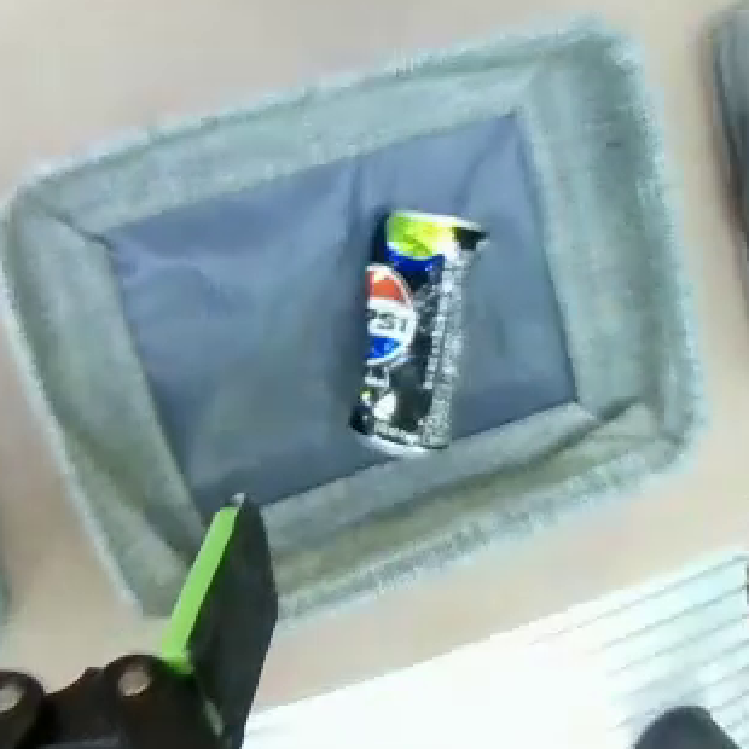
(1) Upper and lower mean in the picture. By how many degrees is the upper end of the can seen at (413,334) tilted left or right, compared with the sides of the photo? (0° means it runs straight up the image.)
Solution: Right by 6°
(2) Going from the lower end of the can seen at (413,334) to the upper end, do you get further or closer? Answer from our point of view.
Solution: Closer
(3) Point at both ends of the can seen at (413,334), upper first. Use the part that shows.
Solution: (426,212) and (400,456)
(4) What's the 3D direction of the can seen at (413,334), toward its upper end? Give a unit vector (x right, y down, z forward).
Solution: [0.09, -0.97, -0.23]
